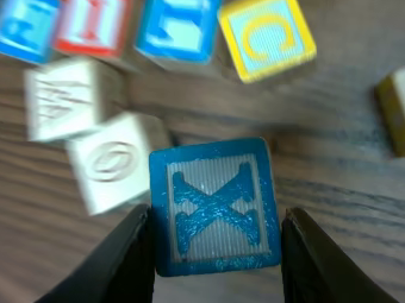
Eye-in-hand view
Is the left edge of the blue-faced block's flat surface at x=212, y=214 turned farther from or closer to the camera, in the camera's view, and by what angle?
5° farther from the camera
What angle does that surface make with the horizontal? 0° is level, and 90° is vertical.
13°
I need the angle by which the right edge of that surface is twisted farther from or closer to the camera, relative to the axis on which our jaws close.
4° closer to the camera
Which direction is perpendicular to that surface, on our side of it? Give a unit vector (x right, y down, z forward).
[-0.11, -0.19, -0.98]
